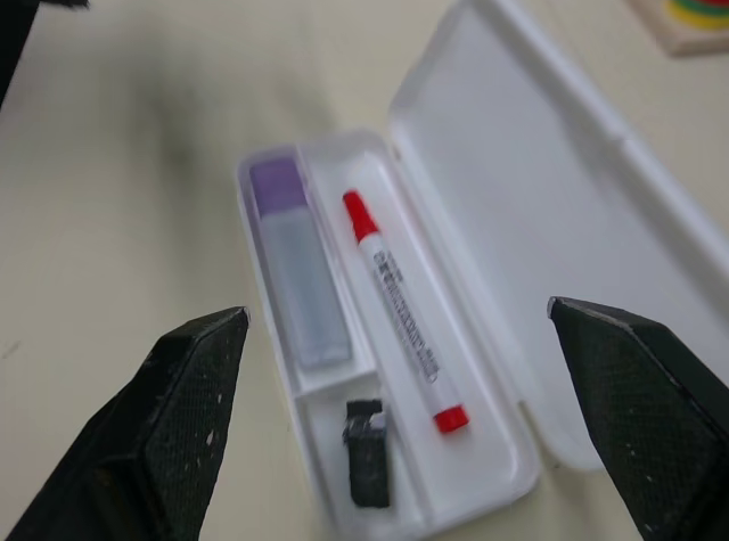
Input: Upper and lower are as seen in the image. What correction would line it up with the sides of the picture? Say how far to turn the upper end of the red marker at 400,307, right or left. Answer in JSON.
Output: {"turn": "right", "degrees": 24}
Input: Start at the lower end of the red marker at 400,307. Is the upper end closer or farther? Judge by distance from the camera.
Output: Farther
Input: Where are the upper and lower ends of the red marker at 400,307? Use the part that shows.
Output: 348,191 and 455,430
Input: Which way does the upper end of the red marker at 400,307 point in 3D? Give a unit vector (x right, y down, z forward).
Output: x=-0.37, y=-0.86, z=0.34
